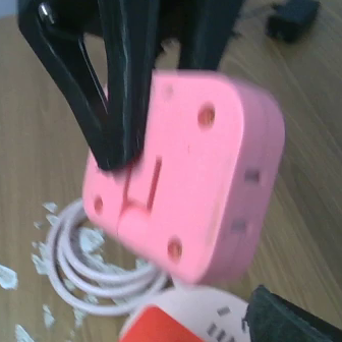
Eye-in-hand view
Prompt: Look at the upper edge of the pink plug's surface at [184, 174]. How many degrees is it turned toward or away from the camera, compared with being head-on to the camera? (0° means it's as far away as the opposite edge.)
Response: Away by 3°.

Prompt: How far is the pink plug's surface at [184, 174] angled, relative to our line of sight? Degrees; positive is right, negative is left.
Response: -42

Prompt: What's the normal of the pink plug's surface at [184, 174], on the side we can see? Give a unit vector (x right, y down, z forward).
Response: (-0.70, -0.04, -0.71)

